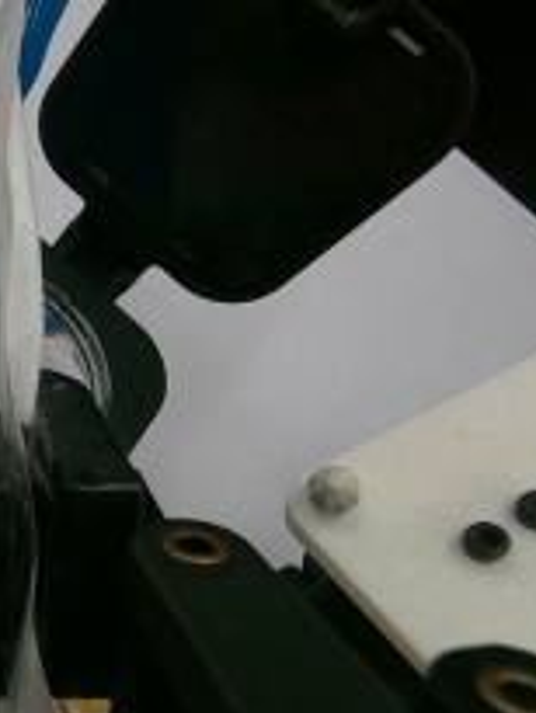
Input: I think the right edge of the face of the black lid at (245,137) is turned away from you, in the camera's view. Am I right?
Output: no
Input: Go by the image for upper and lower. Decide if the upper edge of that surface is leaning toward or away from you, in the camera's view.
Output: toward me
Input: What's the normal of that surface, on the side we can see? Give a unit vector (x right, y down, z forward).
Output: [-0.23, 0.47, -0.85]
